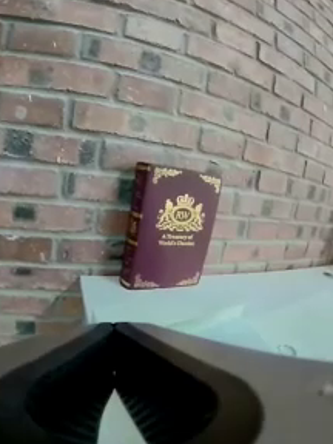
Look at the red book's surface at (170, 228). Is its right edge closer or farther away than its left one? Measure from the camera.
farther away
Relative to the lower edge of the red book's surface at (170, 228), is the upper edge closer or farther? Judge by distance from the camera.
closer
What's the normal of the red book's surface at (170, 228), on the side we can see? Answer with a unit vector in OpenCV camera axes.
[0.49, 0.26, -0.83]
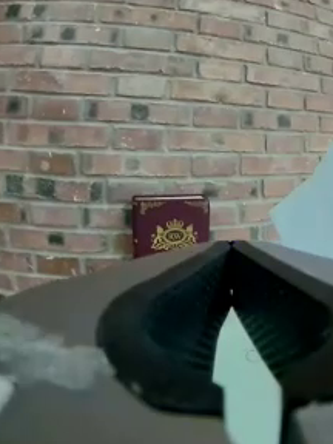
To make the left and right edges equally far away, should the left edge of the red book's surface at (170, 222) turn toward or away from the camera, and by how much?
turn it away from the camera by 7 degrees
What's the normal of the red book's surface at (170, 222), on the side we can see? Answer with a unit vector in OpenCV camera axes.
[0.10, 0.30, -0.95]
